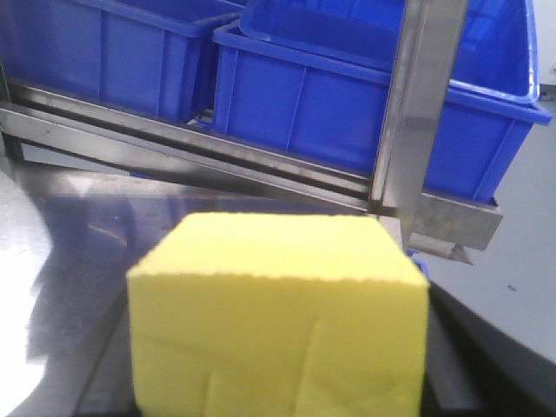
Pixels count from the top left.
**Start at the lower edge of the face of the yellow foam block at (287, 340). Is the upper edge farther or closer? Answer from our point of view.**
closer

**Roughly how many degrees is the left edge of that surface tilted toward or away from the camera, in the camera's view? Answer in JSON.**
{"direction": "none", "degrees": 0}

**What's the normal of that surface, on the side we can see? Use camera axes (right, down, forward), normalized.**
x=-0.02, y=0.37, z=-0.93

